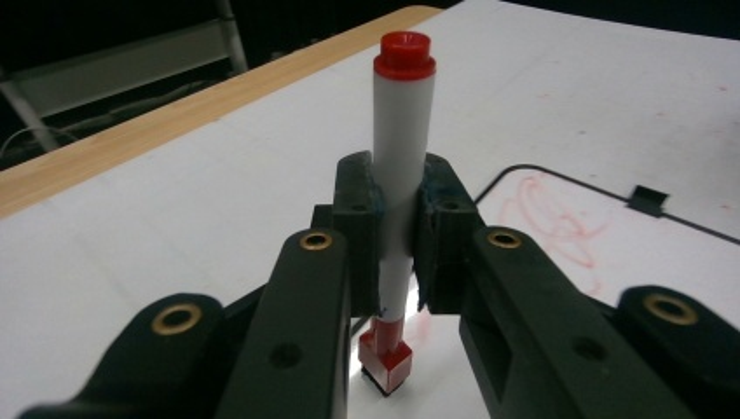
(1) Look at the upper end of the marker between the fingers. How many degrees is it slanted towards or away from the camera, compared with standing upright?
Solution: away by 14°
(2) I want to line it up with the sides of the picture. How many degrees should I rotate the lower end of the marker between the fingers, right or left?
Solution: turn it right by 3°
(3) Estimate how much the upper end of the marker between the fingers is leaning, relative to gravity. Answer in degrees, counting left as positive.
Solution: -2
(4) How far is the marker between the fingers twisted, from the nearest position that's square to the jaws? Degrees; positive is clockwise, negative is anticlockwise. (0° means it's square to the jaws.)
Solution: 1
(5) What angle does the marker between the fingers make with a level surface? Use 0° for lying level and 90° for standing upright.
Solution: 76°
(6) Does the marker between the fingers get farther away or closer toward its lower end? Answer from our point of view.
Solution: farther away
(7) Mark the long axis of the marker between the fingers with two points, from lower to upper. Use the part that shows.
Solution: (386,393) and (407,32)
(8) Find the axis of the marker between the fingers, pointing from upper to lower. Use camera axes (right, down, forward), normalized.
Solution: x=-0.01, y=0.87, z=0.49
